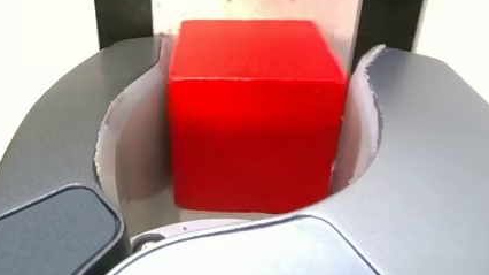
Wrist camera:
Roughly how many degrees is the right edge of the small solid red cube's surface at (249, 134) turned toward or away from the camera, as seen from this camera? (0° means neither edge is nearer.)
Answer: 4 degrees away
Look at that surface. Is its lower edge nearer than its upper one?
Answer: no
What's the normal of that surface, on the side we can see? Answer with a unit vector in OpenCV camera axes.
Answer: x=0.04, y=0.54, z=-0.84
